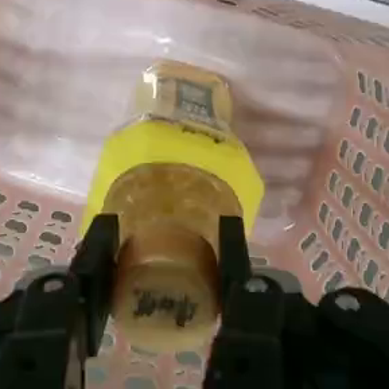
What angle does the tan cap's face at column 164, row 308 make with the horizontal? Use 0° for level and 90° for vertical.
2°
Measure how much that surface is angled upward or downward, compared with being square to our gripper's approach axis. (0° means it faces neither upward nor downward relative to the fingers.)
2° downward
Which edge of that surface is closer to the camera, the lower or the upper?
The upper edge
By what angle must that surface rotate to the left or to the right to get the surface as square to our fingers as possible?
Turn it 2° to the left
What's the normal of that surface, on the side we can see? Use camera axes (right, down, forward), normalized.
(0.01, 0.39, -0.92)
